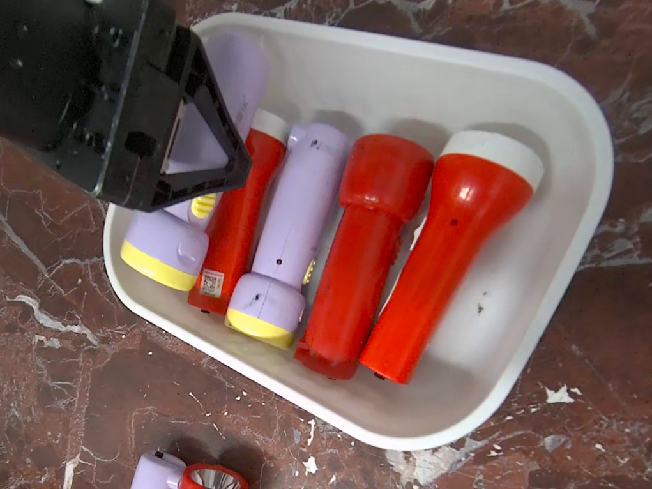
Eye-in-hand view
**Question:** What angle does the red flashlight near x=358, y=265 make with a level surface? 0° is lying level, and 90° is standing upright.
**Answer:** 5°

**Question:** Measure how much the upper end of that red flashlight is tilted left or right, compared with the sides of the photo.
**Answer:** Right by 17°

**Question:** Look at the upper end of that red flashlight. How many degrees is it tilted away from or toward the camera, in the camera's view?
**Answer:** Away from the camera by 5°

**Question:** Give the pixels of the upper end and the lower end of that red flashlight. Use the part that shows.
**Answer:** x=397, y=137 and x=325, y=376

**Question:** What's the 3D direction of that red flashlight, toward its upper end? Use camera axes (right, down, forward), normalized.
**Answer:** (0.28, -0.95, 0.10)

